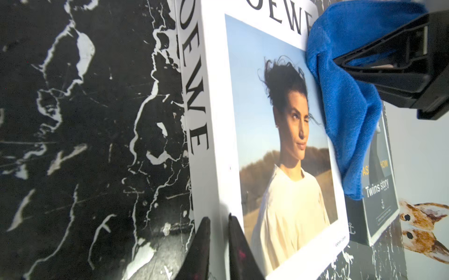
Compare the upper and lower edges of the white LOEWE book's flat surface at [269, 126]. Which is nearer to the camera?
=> The lower edge
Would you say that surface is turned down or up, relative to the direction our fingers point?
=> Up
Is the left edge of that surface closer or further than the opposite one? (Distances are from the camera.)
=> Closer
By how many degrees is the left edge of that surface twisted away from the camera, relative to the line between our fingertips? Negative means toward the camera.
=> -31
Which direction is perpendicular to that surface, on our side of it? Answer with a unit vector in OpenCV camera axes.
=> (0.53, -0.08, -0.84)
